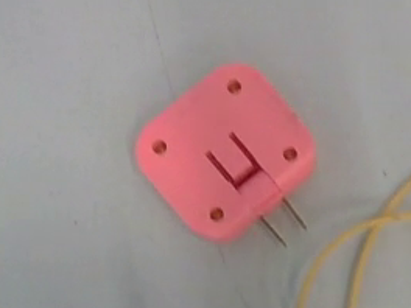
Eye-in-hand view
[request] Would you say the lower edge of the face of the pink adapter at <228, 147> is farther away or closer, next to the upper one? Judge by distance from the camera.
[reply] closer
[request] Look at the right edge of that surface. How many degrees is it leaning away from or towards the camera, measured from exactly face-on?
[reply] 9° towards
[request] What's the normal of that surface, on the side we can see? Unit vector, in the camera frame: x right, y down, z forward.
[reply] x=-0.19, y=-0.27, z=-0.94
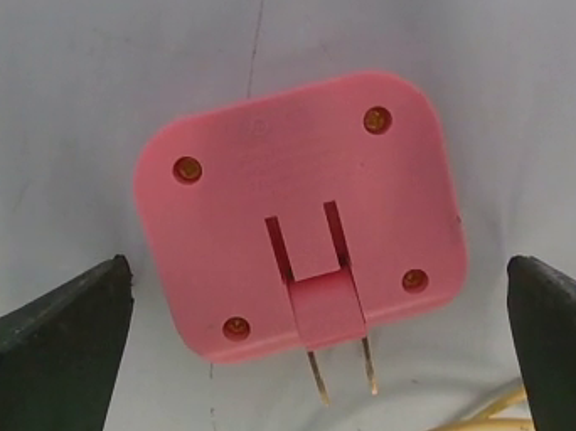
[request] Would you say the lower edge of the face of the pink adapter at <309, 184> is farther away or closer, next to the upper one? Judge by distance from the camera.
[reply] farther away
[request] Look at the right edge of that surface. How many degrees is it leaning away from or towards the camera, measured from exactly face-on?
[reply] 3° away
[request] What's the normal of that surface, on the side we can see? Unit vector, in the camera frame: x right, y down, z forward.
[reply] x=0.02, y=0.24, z=-0.97
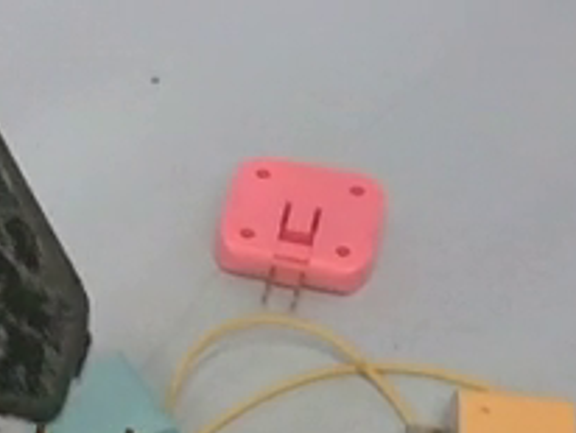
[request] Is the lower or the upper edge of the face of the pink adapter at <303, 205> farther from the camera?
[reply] upper
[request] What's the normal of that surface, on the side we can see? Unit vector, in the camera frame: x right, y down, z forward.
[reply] x=0.13, y=-0.72, z=-0.69
